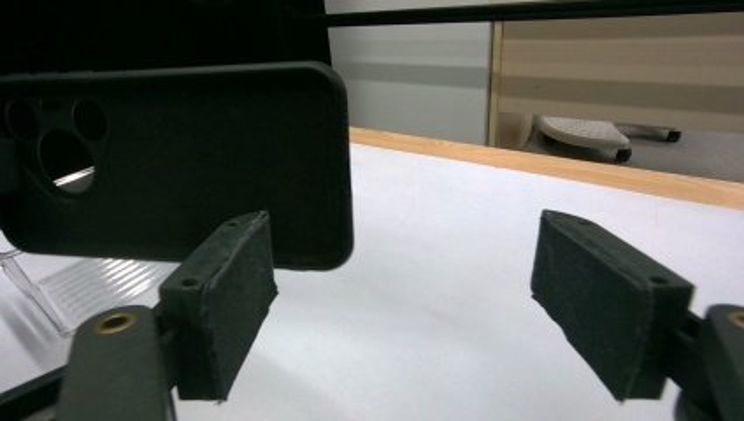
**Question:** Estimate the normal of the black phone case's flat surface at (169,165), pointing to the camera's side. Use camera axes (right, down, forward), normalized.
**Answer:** [-0.24, 0.19, -0.95]

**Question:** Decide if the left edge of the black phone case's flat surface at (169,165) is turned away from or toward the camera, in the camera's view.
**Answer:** Away.

